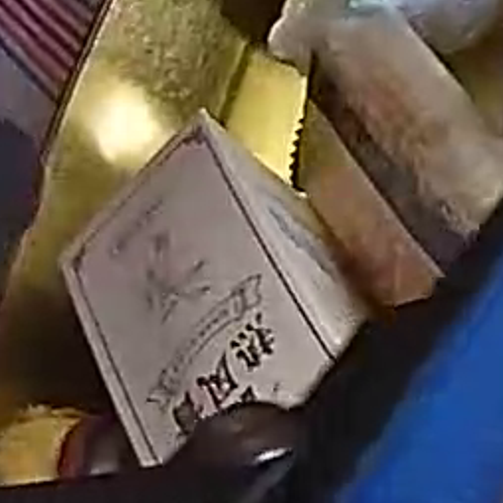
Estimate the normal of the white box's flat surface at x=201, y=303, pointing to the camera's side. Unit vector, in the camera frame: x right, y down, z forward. (-0.63, -0.42, -0.66)
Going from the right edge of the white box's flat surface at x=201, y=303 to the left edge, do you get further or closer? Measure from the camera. further
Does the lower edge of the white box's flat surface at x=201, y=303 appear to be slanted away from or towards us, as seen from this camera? towards us
